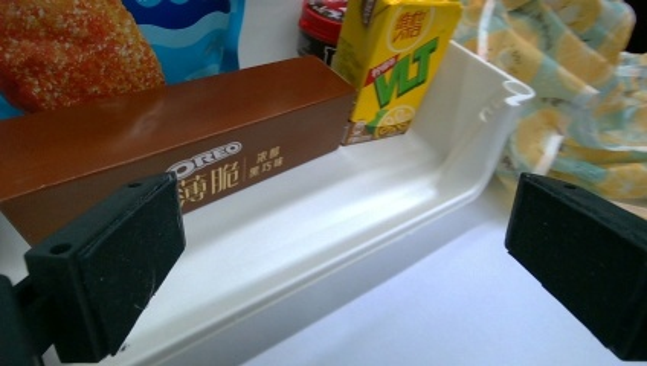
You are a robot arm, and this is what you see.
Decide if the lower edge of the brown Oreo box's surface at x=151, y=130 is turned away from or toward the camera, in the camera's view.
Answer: Toward the camera.
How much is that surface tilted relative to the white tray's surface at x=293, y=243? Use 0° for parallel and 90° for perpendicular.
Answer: 5°.
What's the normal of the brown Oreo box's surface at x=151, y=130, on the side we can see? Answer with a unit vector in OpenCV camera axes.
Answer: [0.21, -0.62, -0.76]
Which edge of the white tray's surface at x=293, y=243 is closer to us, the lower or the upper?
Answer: The lower edge.
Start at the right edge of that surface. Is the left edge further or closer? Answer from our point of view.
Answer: Closer.
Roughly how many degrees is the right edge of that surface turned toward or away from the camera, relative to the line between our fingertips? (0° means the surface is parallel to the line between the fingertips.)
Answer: 11° away from the camera.
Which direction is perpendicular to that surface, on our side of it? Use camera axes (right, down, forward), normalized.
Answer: [0.18, -0.69, -0.70]
